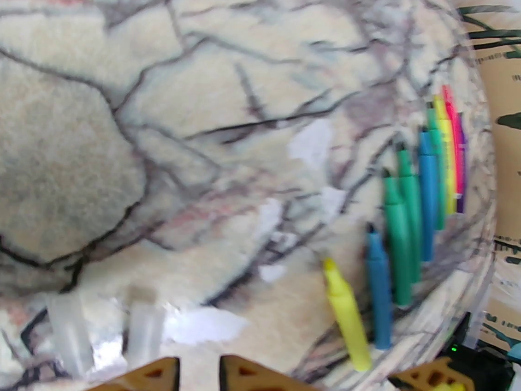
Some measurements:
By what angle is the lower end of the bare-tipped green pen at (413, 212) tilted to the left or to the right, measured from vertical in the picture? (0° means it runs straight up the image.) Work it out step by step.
Ends: lower (417, 282); upper (401, 142)
Result: to the right by 7°

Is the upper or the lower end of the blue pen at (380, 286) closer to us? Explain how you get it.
Ends: upper (371, 222); lower (384, 349)
Axis, lower to upper (right, down, forward): (-0.32, -0.92, -0.24)
Result: the upper end

